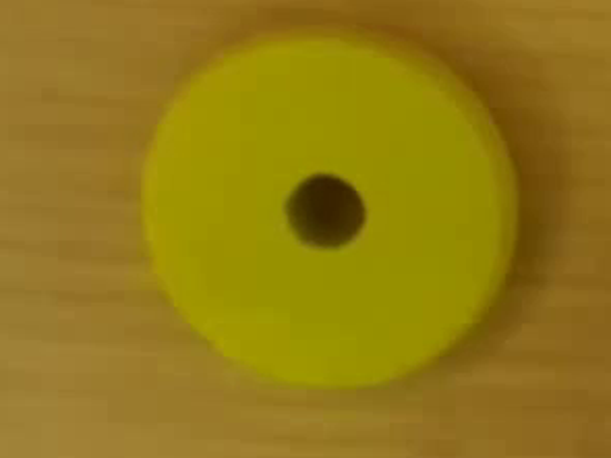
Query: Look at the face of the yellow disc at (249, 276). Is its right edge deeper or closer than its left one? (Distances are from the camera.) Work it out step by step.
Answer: Normal (right, down, forward): (-0.18, 0.24, -0.96)
Result: Closer
